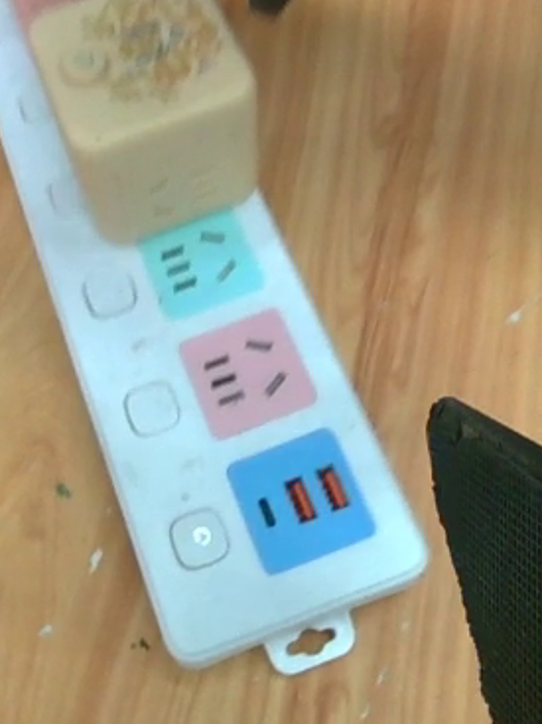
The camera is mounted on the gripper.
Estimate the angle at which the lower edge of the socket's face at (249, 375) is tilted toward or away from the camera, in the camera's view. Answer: Toward by 19°
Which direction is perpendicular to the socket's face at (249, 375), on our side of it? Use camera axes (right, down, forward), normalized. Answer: [0.01, -0.35, -0.94]
